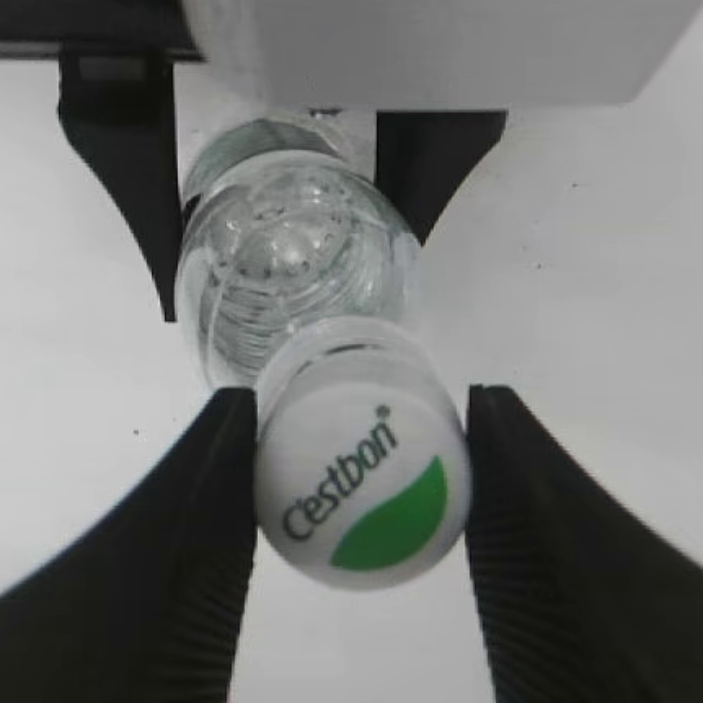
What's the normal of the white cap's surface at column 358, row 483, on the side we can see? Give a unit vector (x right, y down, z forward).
[-0.02, 0.19, -0.98]
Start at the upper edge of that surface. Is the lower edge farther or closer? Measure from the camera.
Farther.
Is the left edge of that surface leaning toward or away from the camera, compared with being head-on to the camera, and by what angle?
Away by 1 deg.
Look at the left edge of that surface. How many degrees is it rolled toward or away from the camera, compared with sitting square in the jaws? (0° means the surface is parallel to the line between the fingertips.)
Away by 2 deg.
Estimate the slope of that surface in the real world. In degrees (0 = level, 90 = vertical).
15 deg.
